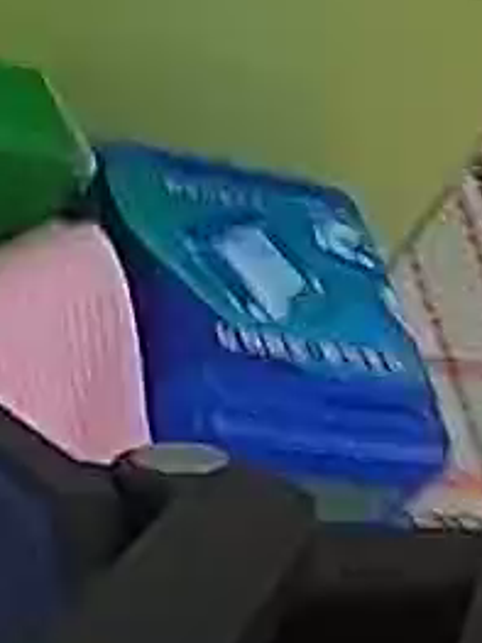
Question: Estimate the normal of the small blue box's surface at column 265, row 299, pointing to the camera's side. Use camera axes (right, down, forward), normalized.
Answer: x=0.53, y=-0.62, z=-0.57

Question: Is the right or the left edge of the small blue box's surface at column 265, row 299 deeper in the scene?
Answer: Right

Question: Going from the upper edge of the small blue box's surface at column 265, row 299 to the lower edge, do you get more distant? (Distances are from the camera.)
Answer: No

